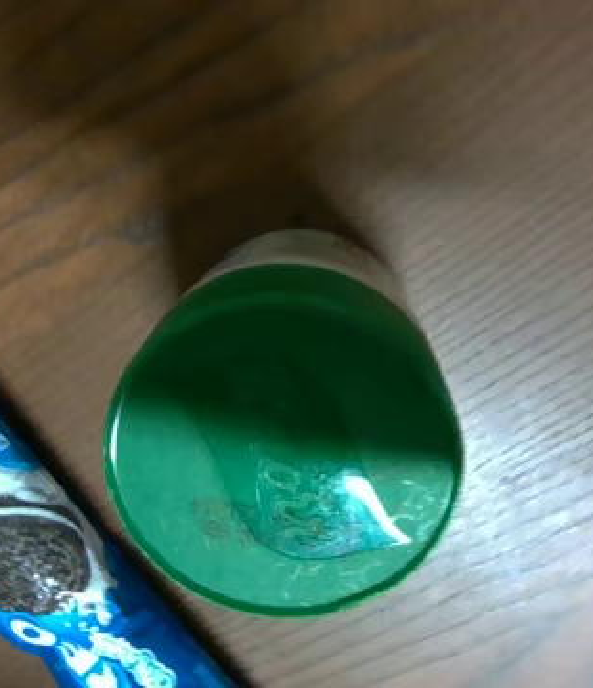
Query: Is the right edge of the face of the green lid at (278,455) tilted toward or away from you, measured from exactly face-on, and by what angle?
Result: toward me by 5°
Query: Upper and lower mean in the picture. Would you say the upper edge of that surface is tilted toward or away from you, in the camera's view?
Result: toward me
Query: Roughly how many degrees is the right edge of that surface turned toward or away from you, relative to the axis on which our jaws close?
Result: toward me by 4°
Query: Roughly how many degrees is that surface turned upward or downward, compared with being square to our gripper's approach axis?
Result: upward by 10°
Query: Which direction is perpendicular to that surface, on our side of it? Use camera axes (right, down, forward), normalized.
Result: (-0.05, 0.25, -0.97)
